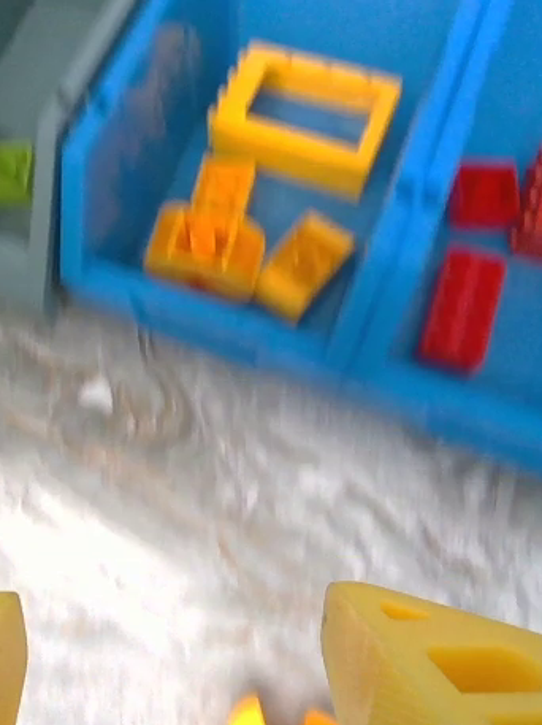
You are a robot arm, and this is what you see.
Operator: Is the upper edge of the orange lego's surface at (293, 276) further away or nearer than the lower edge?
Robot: further away
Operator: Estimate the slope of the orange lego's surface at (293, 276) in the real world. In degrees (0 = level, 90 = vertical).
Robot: 2 degrees
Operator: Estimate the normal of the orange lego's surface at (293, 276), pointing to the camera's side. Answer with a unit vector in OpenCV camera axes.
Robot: (0.09, -0.33, -0.94)
